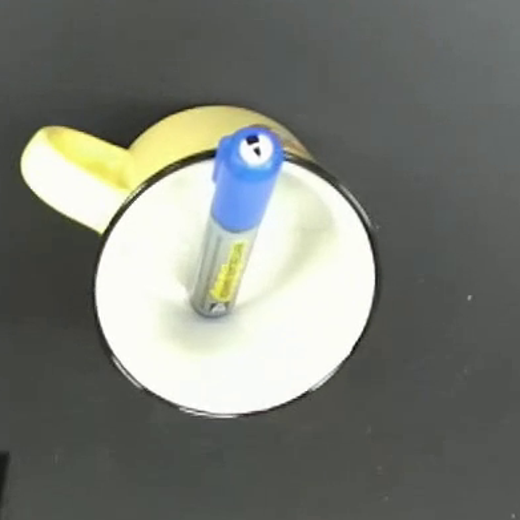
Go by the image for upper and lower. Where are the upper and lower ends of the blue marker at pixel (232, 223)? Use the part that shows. (256, 125) and (208, 316)
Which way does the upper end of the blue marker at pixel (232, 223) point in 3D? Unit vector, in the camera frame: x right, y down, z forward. (0.16, -0.55, -0.82)
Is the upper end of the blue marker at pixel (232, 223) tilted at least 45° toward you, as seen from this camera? yes
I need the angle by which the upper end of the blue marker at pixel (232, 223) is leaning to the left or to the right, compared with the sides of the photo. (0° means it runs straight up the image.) right by 14°
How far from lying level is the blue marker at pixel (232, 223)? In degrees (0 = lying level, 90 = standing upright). 35°
